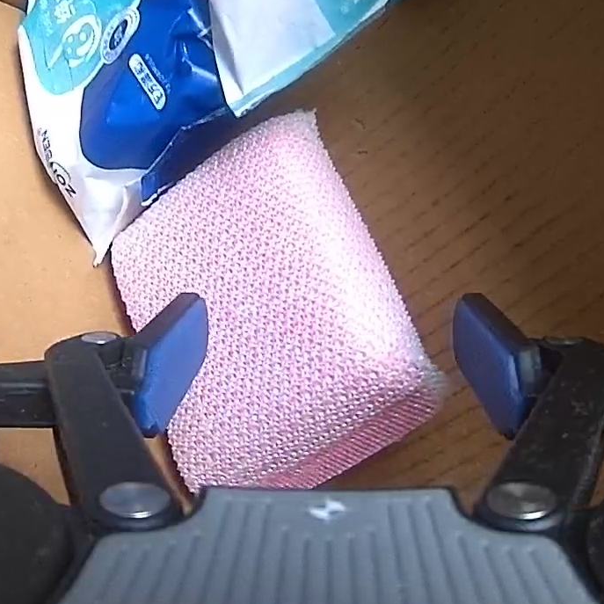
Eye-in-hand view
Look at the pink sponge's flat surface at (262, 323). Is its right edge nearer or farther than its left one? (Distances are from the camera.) Nearer.
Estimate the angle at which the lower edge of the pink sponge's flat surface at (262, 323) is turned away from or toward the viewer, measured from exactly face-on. 3 degrees away.
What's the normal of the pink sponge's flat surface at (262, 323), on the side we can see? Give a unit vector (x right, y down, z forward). (-0.38, 0.02, -0.92)
